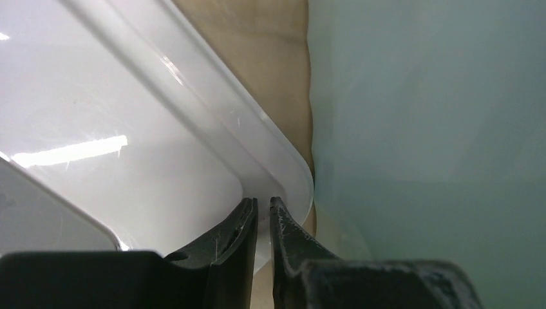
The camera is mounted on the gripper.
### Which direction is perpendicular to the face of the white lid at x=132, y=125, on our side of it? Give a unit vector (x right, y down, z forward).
x=0.26, y=0.28, z=-0.92

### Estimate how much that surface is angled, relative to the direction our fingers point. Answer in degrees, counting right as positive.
18

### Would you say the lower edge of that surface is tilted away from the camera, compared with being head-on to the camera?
Yes.

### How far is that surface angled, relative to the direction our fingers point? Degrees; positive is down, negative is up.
-30

